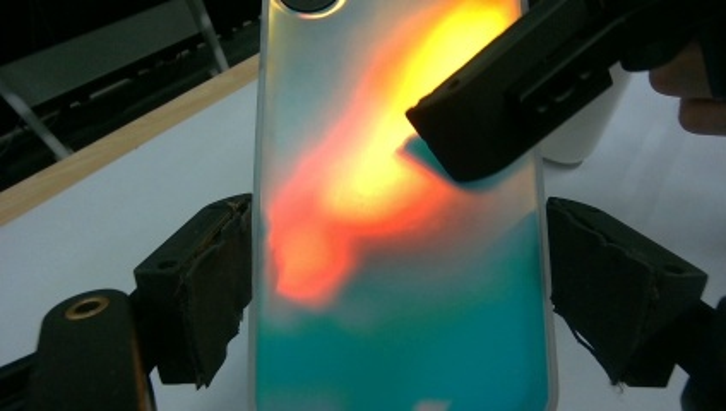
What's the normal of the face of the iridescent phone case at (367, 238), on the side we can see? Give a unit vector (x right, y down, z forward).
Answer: [0.05, -0.18, -0.98]
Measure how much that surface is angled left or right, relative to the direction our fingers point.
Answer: 3 degrees right
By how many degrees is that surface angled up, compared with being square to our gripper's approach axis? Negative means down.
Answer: 28
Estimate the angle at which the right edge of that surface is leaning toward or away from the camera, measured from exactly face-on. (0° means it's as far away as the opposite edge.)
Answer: 3 degrees away
